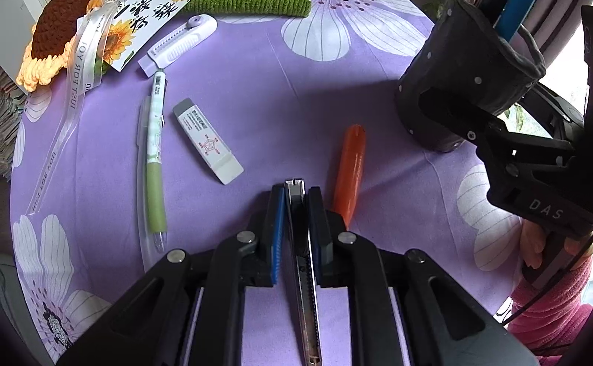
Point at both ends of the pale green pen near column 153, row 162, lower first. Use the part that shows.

column 161, row 253 and column 161, row 70

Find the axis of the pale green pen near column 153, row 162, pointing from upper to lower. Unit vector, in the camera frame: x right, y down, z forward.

(0.21, 0.96, -0.18)

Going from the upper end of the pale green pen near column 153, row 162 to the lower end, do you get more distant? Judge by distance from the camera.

No

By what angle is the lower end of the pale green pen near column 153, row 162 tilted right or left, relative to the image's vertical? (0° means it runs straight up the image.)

0°

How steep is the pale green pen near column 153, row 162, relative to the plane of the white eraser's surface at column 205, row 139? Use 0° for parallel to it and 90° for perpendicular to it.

2°

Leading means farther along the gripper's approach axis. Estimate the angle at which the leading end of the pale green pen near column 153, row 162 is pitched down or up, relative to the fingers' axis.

52° up

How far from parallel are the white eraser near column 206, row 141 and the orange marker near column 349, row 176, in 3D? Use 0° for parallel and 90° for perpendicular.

54°

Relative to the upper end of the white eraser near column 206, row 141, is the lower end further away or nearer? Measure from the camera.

Nearer

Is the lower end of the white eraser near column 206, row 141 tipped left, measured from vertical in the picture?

No

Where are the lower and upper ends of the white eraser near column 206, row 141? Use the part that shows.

column 234, row 178 and column 180, row 102

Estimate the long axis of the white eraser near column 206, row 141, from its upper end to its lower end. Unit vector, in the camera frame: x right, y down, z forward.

(0.67, 0.74, -0.10)

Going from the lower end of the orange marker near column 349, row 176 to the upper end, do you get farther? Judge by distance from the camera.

Yes

